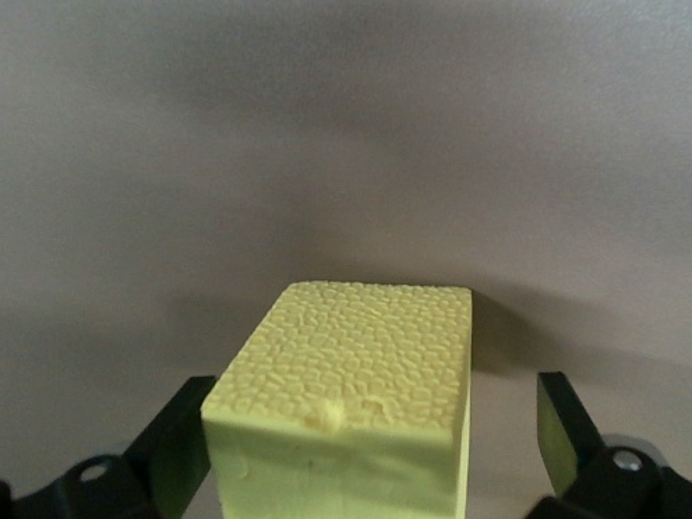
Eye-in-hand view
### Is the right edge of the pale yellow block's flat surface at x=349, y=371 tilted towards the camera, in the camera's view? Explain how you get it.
Normal (right, down, forward): x=-0.09, y=-0.88, z=-0.46
Result: yes

